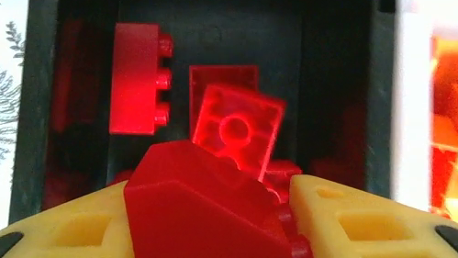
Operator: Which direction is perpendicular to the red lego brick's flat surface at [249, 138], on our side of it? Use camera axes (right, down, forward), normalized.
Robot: (-0.17, 0.13, -0.98)
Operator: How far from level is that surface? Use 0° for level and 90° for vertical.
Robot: 14°
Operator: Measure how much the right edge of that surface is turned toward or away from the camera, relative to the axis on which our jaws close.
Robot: 10° toward the camera
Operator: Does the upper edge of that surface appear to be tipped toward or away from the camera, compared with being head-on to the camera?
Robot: toward the camera
